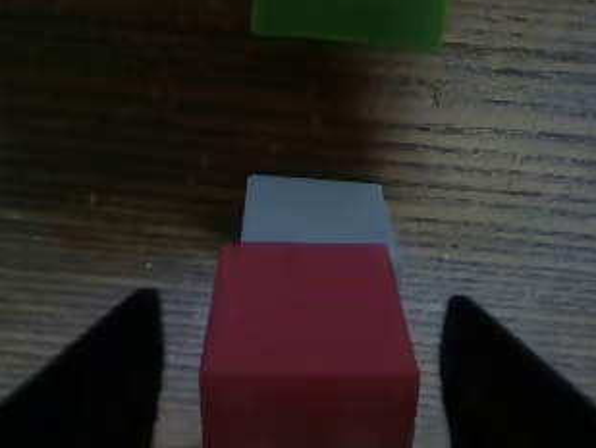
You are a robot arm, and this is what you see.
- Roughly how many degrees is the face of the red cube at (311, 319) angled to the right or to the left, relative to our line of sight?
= 3 deg to the right
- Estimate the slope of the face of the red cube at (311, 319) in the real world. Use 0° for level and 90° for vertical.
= 89 deg
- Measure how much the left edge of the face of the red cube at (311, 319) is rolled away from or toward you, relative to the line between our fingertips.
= 2 deg toward me
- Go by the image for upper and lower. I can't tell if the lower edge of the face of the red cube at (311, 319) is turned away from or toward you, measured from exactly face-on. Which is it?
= toward me
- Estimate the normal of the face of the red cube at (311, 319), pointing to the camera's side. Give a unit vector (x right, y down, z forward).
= (0.03, -0.84, -0.54)
